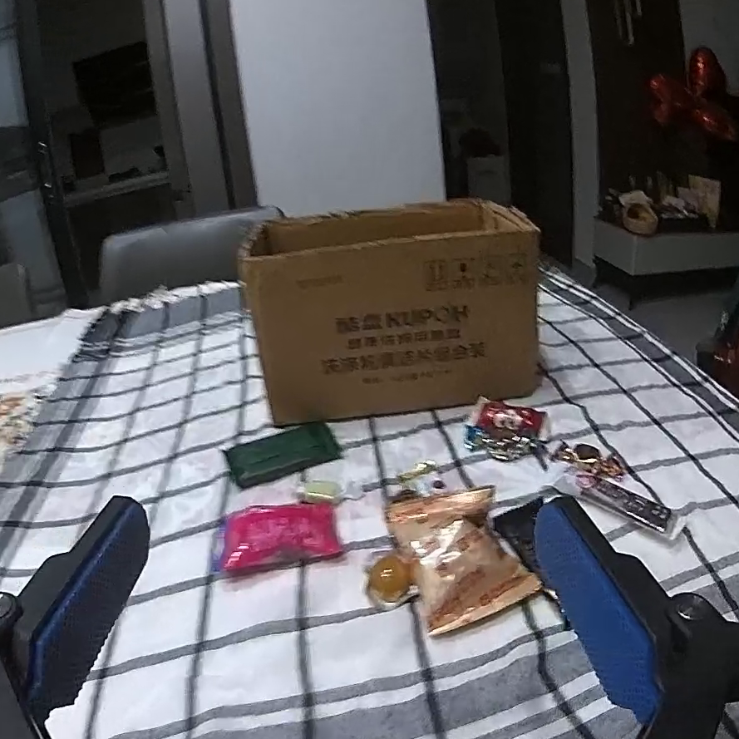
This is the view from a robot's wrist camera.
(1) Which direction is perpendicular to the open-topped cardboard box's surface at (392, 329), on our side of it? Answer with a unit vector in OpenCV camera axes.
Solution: (0.07, 0.48, -0.87)
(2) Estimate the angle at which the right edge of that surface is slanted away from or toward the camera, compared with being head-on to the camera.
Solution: 7° away
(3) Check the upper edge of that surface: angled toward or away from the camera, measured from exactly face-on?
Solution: Toward
